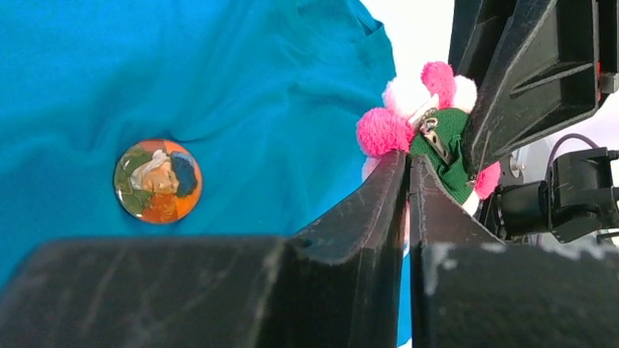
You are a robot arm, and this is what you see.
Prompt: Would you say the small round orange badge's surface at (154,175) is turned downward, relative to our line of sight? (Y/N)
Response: N

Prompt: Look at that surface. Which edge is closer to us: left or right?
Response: the left edge

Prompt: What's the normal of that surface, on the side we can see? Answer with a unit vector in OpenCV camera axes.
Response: (0.68, -0.23, -0.70)

